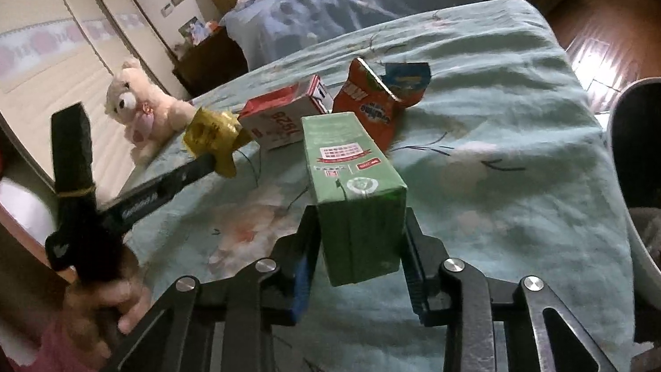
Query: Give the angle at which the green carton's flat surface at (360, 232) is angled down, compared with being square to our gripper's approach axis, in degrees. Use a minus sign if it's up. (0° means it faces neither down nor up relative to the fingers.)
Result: 7
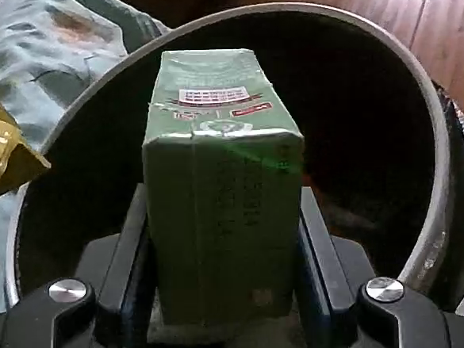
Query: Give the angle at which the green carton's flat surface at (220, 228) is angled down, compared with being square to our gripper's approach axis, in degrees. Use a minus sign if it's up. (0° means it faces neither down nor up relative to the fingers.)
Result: -4
